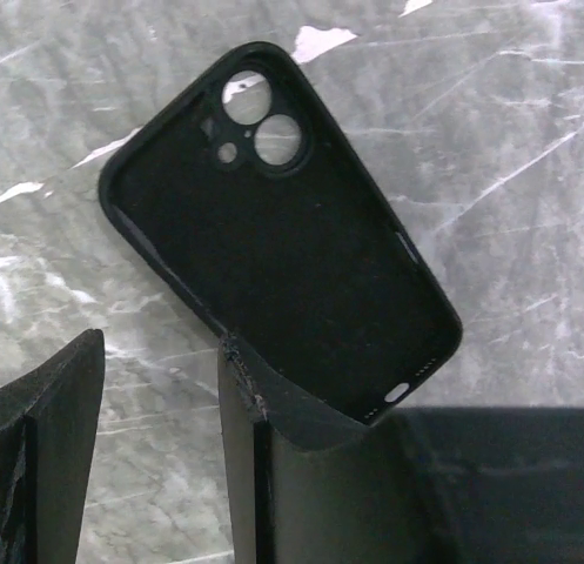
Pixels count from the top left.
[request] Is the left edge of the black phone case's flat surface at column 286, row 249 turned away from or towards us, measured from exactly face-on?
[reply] towards us
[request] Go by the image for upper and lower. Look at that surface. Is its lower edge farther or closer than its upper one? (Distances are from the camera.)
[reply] farther
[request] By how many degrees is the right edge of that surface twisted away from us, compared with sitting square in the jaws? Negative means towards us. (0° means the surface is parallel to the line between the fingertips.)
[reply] 14
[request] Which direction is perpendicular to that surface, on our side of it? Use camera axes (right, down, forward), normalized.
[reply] x=0.43, y=0.30, z=-0.85
